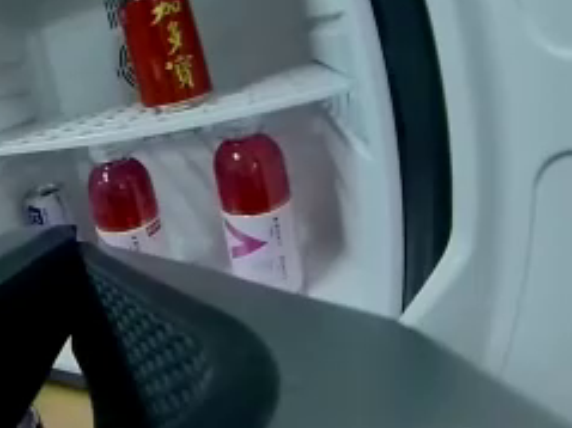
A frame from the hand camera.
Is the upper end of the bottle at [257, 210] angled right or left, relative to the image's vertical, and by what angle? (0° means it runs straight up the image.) 11 degrees left.
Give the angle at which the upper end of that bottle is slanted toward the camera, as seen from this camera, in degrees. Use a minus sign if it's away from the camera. 17
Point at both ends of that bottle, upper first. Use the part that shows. [240, 130] and [273, 295]
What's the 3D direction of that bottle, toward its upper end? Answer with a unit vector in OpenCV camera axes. (-0.18, -0.94, -0.30)
